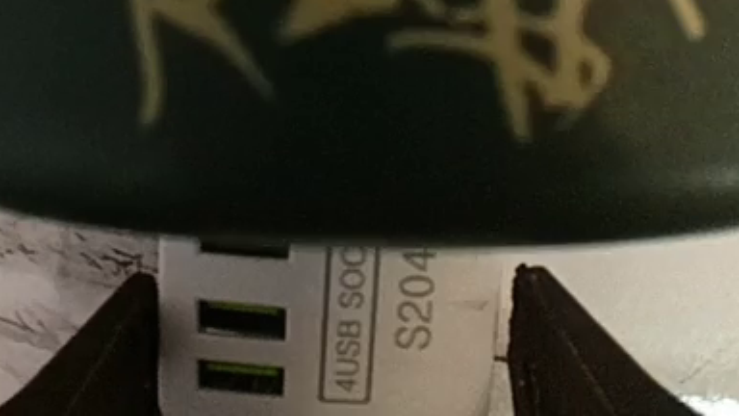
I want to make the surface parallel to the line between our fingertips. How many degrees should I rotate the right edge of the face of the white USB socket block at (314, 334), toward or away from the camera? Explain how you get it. Normal (right, down, forward): (0.00, 0.19, -0.98)
Line between the fingertips: (1.00, -0.02, 0.04)
Result: turn it away from the camera by 2 deg
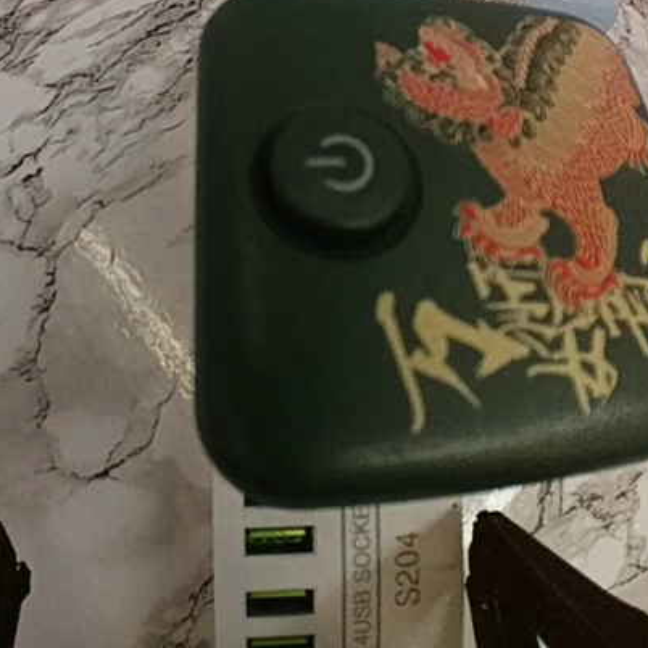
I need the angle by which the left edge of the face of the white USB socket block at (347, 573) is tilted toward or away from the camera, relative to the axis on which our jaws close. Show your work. Normal (right, down, forward): (0.15, -0.24, -0.96)
Line between the fingertips: (0.99, -0.03, 0.14)
Result: toward by 1 deg
